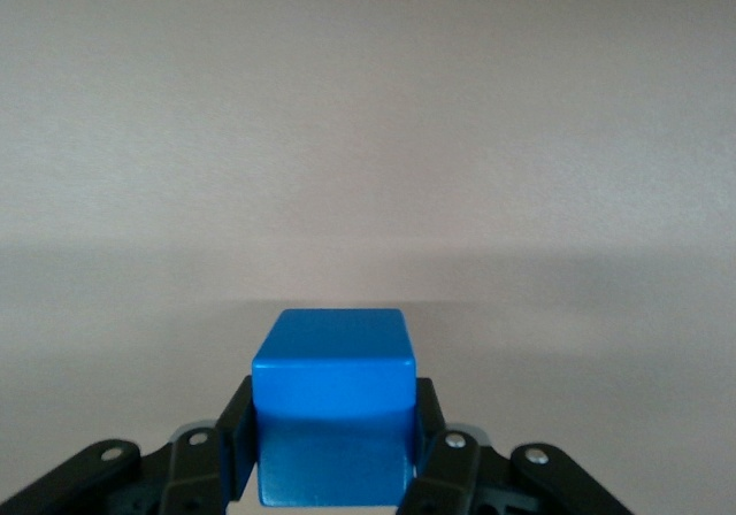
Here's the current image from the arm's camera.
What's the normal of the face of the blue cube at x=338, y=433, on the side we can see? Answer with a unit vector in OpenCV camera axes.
[0.04, 0.15, -0.99]

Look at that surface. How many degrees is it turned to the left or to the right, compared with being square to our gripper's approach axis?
2° to the right

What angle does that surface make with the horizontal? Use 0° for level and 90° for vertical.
4°

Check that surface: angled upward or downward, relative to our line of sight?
downward

